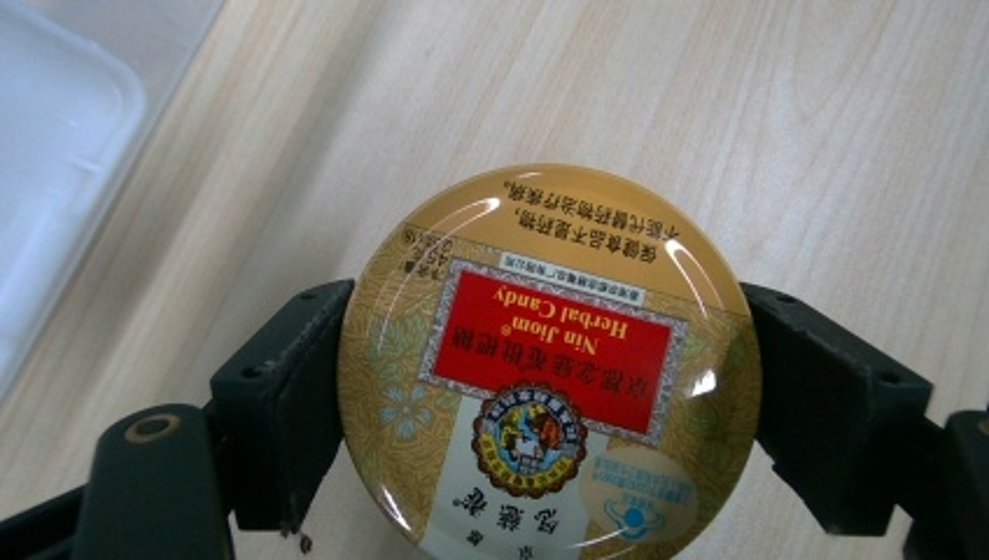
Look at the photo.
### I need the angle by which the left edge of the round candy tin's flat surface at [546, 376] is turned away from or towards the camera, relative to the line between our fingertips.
away by 1°

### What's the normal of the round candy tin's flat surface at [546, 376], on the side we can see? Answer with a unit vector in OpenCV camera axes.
x=-0.01, y=-0.05, z=-1.00

